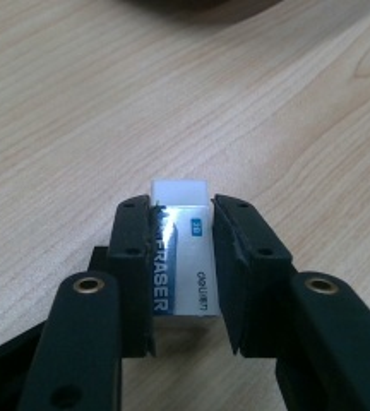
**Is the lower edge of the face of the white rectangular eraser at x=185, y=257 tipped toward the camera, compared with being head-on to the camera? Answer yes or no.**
Yes

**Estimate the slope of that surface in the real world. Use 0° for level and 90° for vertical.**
4°

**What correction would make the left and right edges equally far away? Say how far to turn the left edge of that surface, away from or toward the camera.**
Turn it 9° away from the camera

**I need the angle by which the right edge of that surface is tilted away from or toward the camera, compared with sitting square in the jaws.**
3° away

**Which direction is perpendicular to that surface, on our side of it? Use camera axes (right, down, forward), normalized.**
(0.15, -0.50, -0.85)

